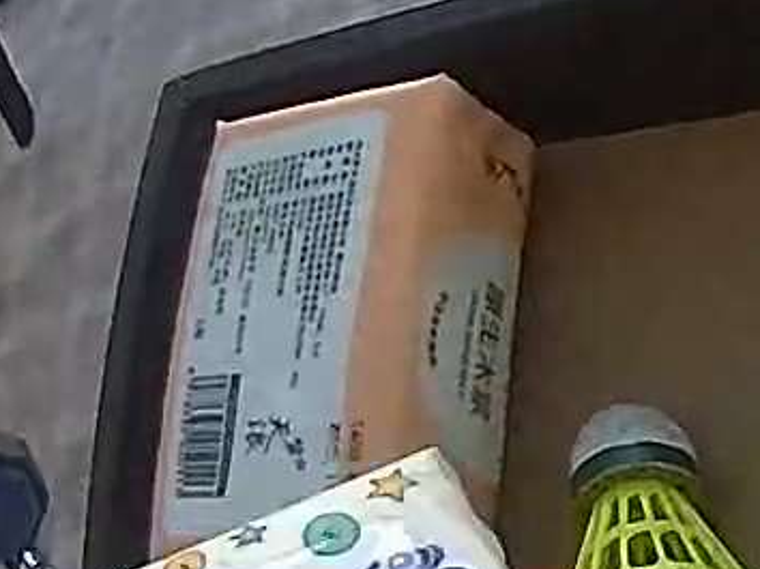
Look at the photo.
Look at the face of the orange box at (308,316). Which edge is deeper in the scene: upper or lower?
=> the upper edge
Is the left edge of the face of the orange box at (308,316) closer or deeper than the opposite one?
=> deeper
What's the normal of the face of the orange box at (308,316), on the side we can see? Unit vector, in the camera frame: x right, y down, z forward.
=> [-0.66, -0.32, -0.68]
